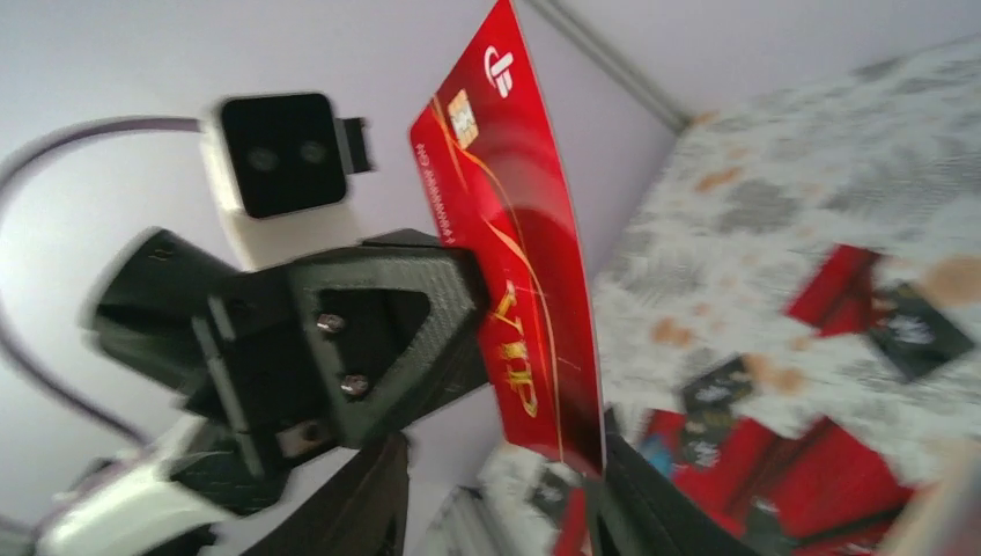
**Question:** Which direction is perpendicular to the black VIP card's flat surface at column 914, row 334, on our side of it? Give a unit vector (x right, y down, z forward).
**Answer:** [-0.80, -0.51, -0.32]

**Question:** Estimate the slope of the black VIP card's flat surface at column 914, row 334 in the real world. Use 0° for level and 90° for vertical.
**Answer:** 0 degrees

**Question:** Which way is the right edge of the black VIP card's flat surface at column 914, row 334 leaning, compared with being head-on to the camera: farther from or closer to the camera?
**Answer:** Closer

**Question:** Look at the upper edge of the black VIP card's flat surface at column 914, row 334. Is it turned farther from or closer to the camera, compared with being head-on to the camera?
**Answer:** Farther

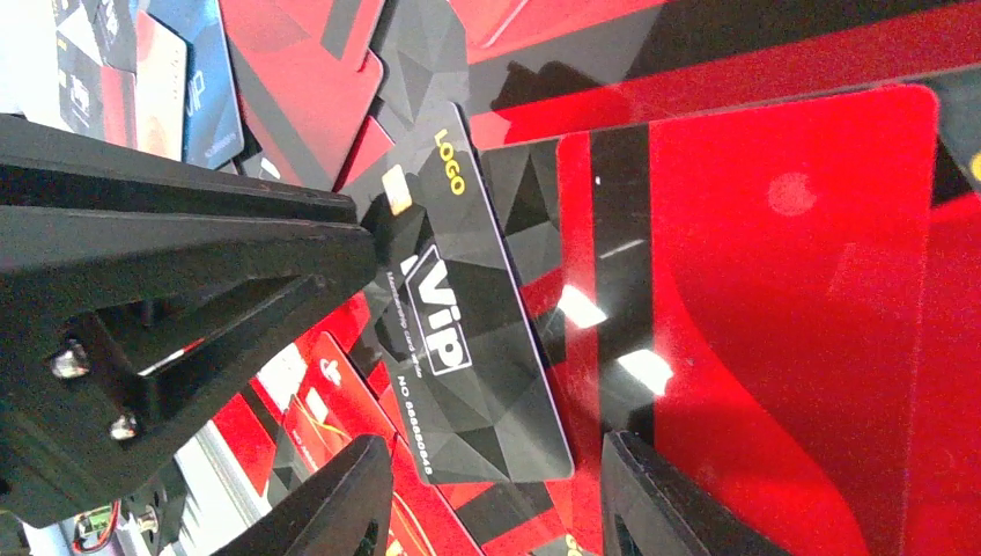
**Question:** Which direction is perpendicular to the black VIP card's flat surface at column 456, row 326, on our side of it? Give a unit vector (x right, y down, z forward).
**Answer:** [-0.64, 0.13, -0.76]

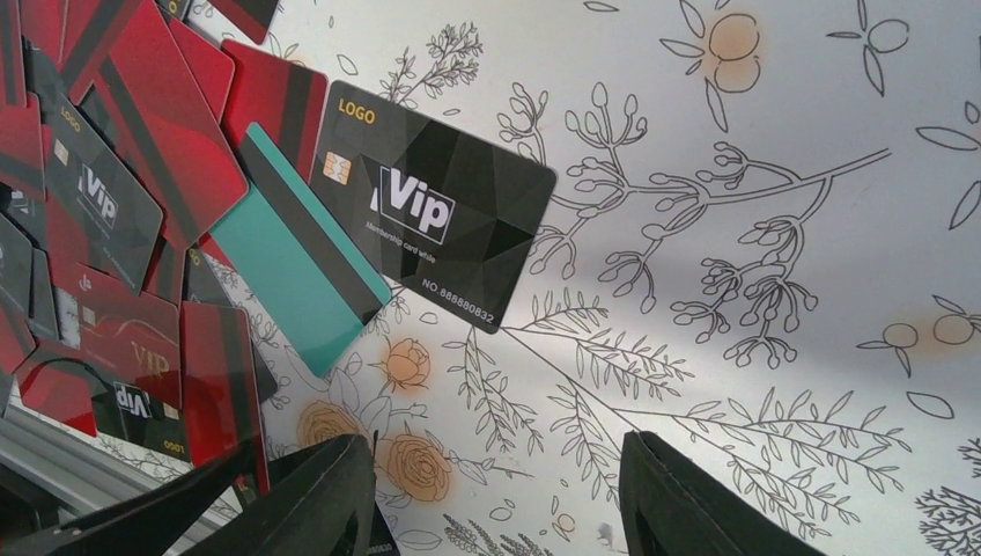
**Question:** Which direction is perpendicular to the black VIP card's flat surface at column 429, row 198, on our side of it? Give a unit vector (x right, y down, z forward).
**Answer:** [-0.44, 0.18, -0.88]

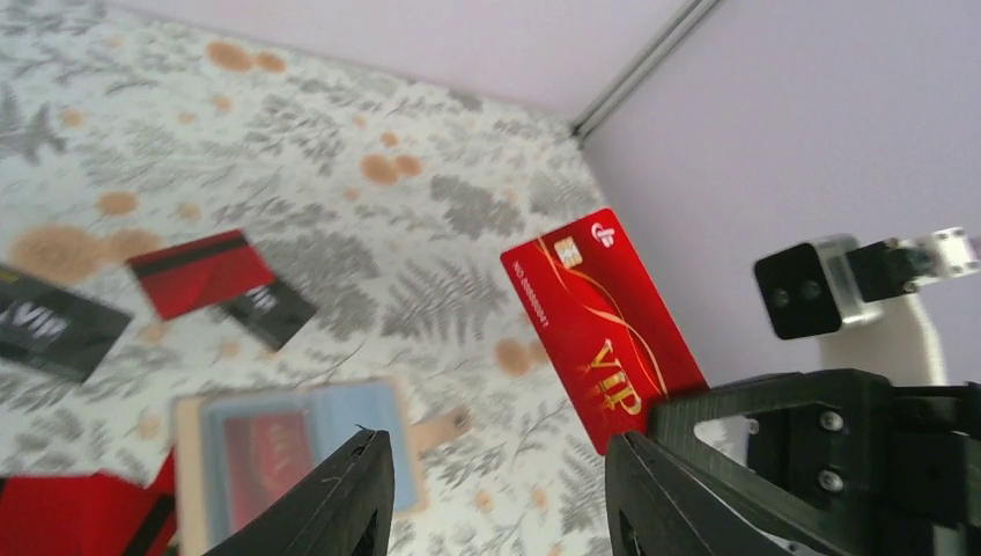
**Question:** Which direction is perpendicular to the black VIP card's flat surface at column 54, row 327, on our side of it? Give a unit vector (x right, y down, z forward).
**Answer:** [0.54, -0.50, -0.68]

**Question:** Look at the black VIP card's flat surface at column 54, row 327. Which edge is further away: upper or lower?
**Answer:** Upper

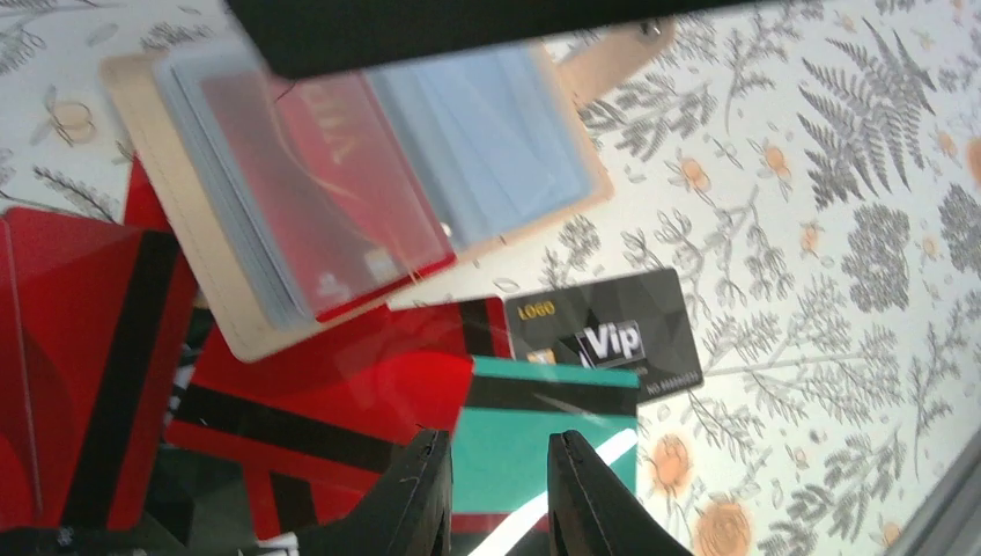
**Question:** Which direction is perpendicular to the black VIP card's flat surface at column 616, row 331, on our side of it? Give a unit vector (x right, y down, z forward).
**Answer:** [0.34, -0.18, -0.92]

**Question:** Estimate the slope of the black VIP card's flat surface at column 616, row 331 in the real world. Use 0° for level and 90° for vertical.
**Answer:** 1 degree

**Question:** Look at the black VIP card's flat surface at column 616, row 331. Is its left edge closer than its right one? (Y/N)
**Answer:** Y

